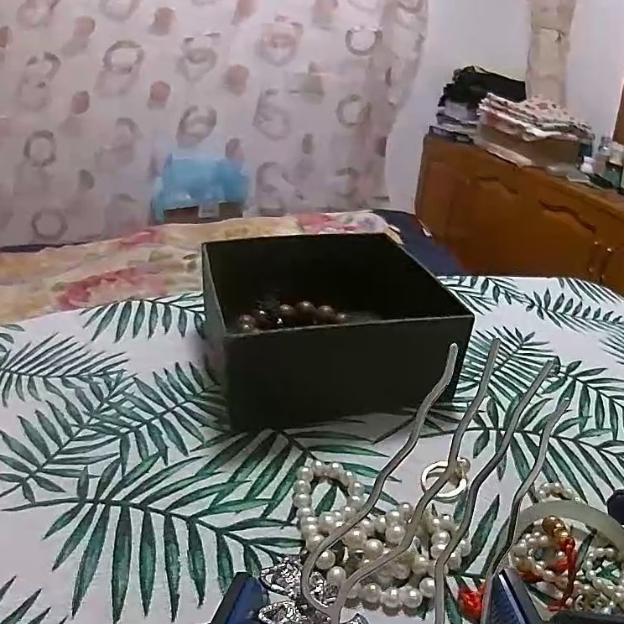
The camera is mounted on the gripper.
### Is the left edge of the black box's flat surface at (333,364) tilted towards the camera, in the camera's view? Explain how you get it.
Normal (right, down, forward): [0.27, 0.47, -0.84]
Result: Yes

